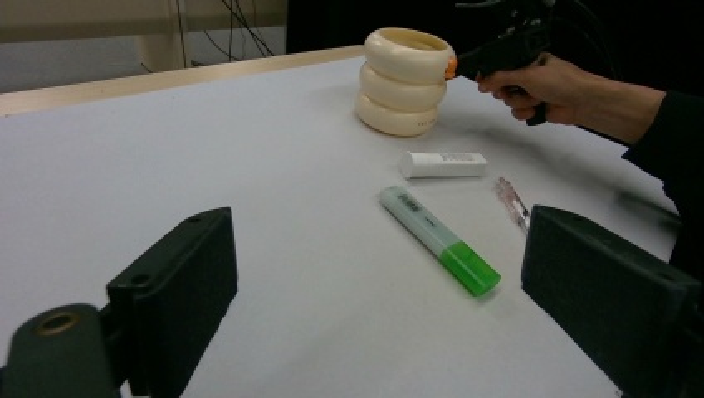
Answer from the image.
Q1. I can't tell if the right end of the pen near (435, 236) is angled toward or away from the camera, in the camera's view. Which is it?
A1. Toward

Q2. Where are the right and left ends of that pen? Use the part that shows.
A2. (490, 289) and (385, 187)

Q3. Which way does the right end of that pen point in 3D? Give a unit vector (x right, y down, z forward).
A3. [0.54, 0.60, -0.59]

